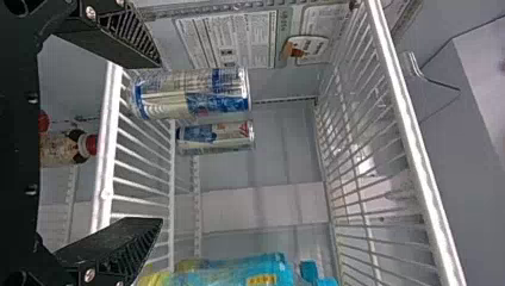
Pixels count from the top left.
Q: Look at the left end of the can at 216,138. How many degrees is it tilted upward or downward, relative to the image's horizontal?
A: 6° down
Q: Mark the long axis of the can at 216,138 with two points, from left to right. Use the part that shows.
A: 177,143 and 253,134
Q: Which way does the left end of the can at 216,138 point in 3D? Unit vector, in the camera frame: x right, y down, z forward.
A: (-0.99, 0.11, -0.01)
